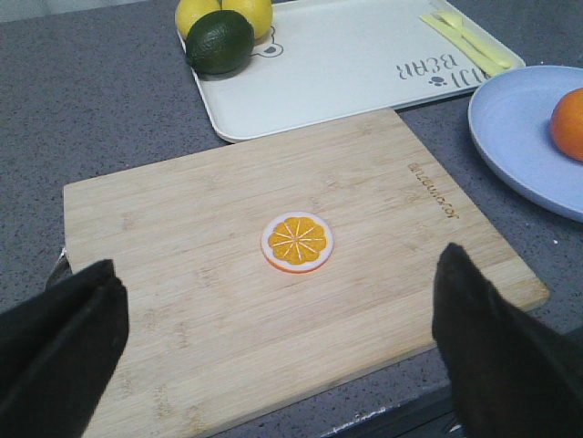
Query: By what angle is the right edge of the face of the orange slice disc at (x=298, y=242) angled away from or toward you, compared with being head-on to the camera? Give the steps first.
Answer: Normal (right, down, forward): (0.01, -0.63, -0.78)
Result: 1° away
